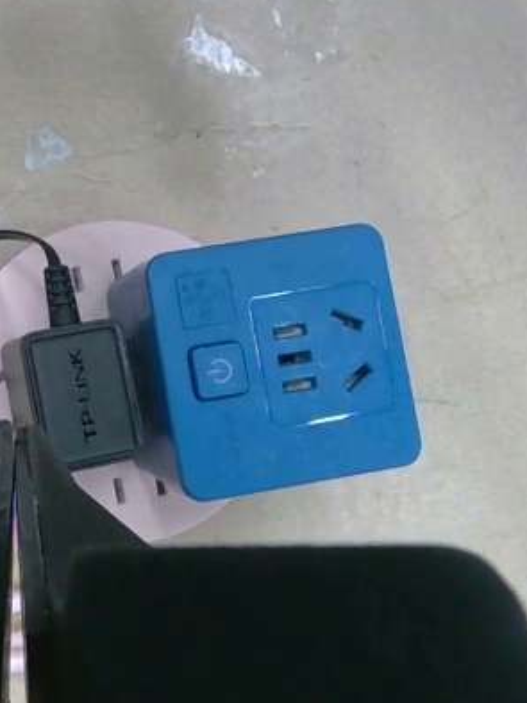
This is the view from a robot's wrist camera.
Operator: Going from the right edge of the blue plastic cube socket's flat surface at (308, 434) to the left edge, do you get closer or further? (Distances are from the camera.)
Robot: closer
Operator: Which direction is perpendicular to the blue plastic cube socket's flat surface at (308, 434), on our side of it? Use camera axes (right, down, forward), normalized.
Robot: (0.31, -0.03, -0.95)
